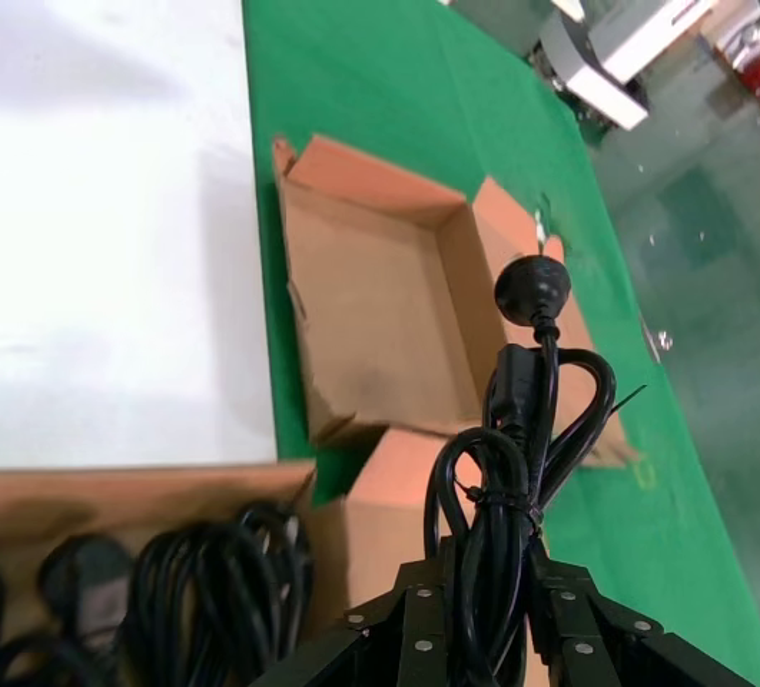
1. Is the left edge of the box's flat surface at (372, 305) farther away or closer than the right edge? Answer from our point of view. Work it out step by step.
Normal (right, down, forward): [0.56, -0.43, -0.70]
Result: Closer.
